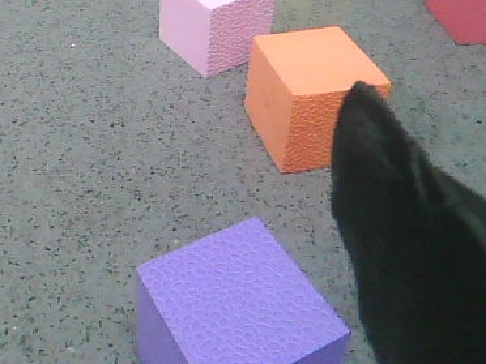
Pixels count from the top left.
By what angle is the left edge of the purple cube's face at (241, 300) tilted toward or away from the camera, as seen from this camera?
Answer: toward by 7°
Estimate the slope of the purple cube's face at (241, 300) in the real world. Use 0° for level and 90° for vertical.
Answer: 0°
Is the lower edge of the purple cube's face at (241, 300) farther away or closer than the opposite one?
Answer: closer
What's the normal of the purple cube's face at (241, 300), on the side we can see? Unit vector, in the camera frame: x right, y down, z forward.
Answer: [0.09, -0.69, -0.72]
